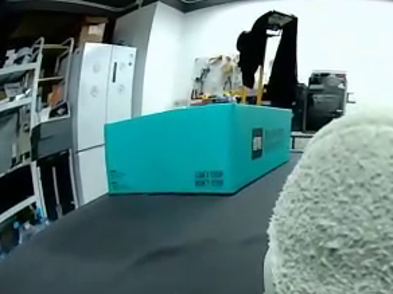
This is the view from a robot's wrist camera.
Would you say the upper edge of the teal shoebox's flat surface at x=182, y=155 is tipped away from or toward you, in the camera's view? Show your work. Normal (right, down, forward): [-0.53, 0.11, -0.84]
Result: toward
